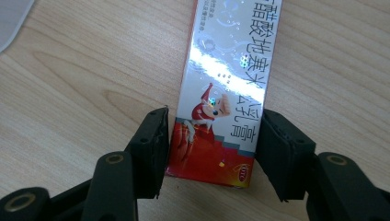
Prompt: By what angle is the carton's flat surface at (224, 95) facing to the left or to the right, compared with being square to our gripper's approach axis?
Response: 3° to the left

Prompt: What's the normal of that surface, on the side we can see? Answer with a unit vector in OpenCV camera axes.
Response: (-0.05, 0.02, -1.00)

